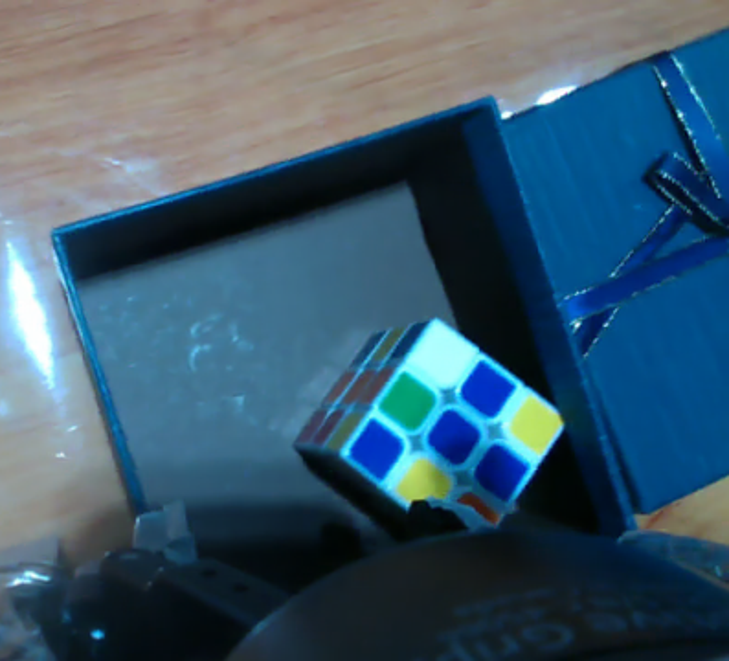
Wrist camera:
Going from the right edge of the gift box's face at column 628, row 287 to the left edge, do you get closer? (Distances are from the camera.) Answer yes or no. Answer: Yes.
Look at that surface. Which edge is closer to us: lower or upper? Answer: Lower.
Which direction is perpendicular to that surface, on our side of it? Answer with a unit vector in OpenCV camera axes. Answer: (0.33, -0.09, -0.94)
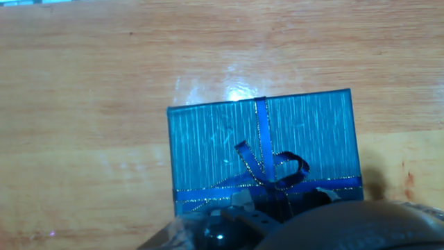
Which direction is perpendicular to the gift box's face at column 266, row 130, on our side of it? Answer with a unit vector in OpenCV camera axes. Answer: (-0.09, -0.08, -0.99)
